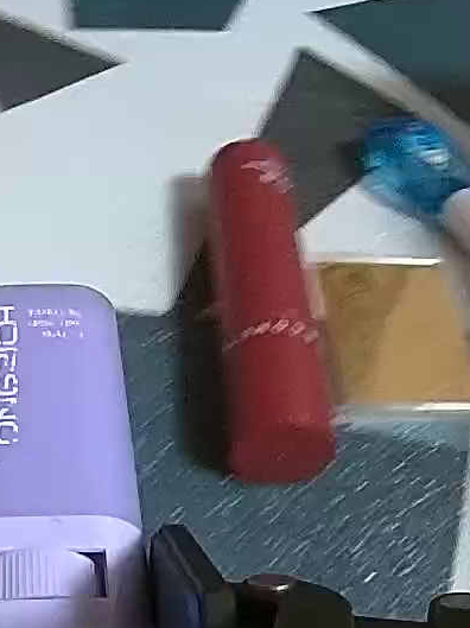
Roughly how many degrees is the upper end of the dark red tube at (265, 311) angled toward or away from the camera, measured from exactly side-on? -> 46 degrees away.
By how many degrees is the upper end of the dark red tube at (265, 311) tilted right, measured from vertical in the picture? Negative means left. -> -9
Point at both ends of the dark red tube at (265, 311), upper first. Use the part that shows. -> (236, 141) and (289, 483)
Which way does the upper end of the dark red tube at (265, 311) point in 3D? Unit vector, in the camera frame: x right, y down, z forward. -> x=-0.09, y=-0.71, z=0.69
